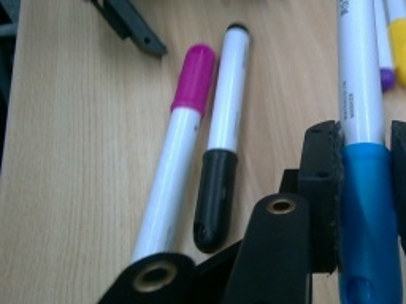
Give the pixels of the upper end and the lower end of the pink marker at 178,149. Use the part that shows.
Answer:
203,44 and 150,263
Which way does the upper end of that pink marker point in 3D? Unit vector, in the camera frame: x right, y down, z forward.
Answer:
x=0.16, y=-0.91, z=0.37
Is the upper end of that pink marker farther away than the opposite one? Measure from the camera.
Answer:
yes
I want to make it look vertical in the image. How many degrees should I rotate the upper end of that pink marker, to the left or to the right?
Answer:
turn it left by 14 deg
